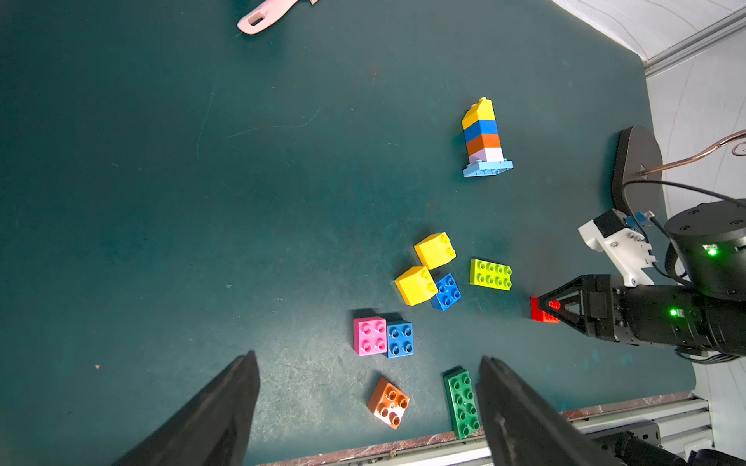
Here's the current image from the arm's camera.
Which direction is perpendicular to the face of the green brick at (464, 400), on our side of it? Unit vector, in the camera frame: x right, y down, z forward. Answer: (0.33, -0.15, -0.93)
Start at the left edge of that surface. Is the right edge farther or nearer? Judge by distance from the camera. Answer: farther
